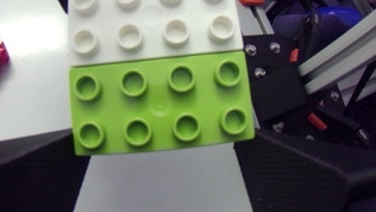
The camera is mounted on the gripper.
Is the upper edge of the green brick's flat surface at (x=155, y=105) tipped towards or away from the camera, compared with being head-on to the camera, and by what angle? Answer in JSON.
{"direction": "away", "degrees": 2}
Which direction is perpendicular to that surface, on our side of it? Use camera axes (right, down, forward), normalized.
(0.08, -0.03, -1.00)
